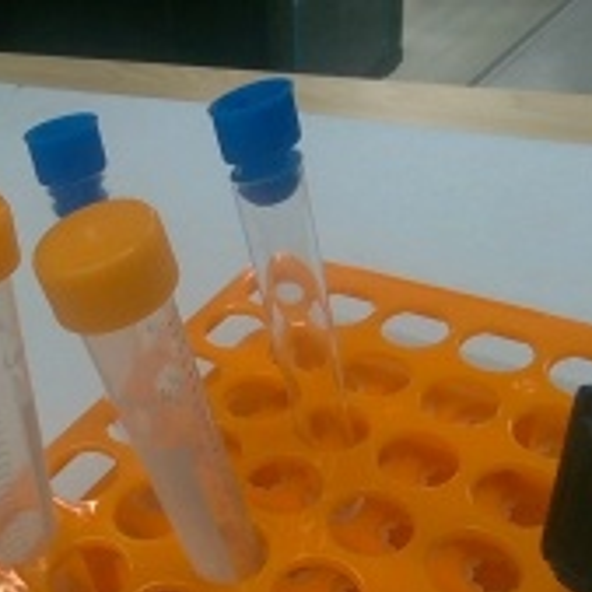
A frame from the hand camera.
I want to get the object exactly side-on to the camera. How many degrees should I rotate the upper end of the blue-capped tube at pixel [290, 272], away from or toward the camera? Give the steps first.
Ends: upper [245, 86]; lower [333, 449]
Axis, lower to upper (right, down, forward): (-0.21, -0.82, -0.54)
Result: Turn it away from the camera by 33 deg
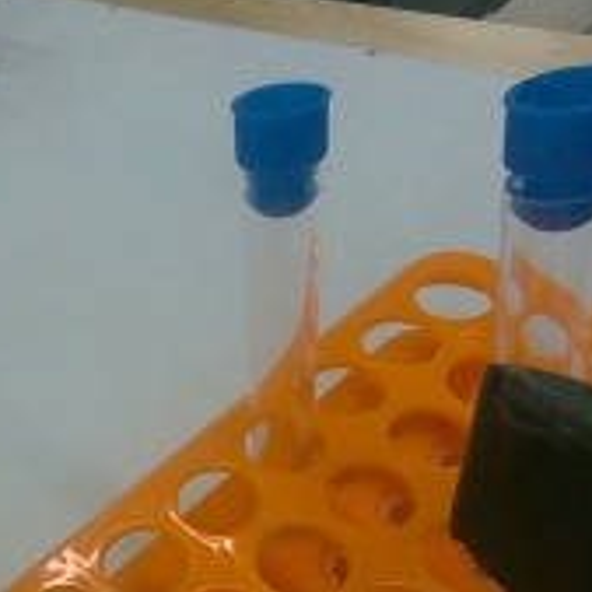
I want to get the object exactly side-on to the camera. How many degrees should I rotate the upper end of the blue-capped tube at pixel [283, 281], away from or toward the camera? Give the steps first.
Ends: upper [278, 84]; lower [287, 468]
Axis, lower to upper (right, down, forward): (-0.03, -0.82, -0.57)
Result: Turn it away from the camera by 36 deg
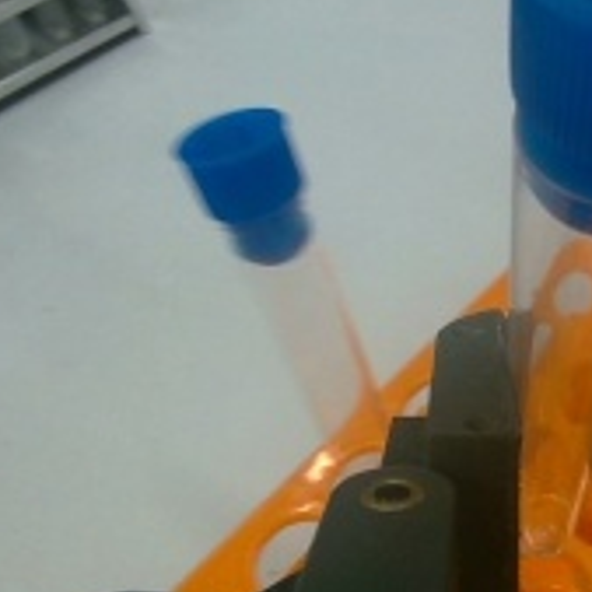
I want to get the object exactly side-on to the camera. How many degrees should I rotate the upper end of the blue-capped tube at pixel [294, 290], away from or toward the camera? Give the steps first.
Ends: upper [215, 119]; lower [367, 446]
Axis, lower to upper (right, down, forward): (-0.32, -0.71, -0.63)
Result: Turn it away from the camera by 41 deg
